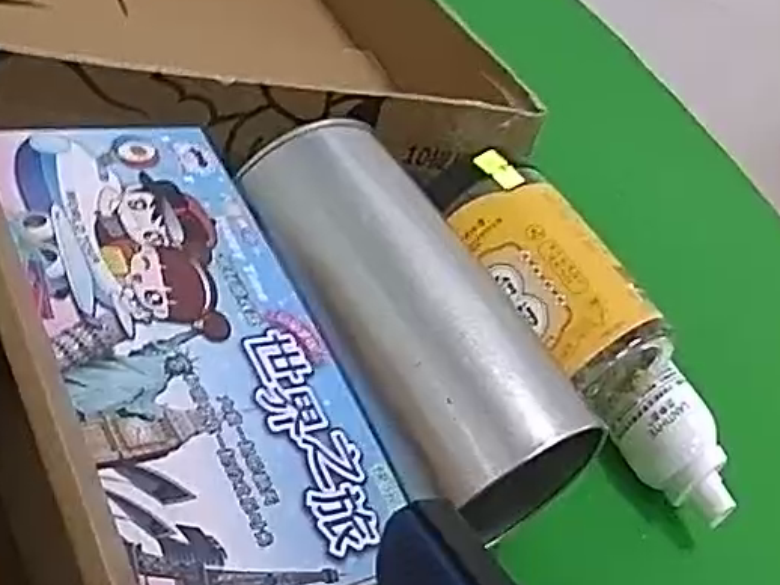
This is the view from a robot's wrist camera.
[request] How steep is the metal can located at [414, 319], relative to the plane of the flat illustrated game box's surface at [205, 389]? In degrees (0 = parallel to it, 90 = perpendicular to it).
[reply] 3 degrees
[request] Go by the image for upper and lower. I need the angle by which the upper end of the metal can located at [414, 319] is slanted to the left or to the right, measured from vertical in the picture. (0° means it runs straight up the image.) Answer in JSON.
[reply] {"direction": "left", "degrees": 34}
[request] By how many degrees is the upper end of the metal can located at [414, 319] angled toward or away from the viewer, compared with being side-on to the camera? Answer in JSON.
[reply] {"direction": "away", "degrees": 24}
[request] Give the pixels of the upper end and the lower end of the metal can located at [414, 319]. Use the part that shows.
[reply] [280, 135] and [536, 509]
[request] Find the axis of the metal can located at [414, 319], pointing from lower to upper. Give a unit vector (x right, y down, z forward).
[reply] (-0.53, -0.74, 0.41)
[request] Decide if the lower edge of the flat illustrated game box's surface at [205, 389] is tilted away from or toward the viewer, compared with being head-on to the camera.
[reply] toward
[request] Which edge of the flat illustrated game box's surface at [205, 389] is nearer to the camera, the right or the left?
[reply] left
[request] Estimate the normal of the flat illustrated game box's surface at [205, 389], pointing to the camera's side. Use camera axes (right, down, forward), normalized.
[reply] (0.50, -0.62, -0.60)
